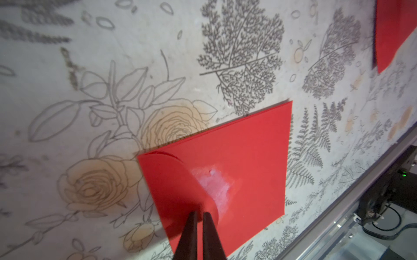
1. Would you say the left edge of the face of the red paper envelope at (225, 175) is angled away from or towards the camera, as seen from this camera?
Towards.
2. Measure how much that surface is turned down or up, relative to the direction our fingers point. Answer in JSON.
{"direction": "up", "degrees": 9}
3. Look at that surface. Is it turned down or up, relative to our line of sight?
Down.
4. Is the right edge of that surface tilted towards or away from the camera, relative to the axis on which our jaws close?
Away.
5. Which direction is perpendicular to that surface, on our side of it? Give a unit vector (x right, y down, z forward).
x=0.47, y=0.24, z=-0.85
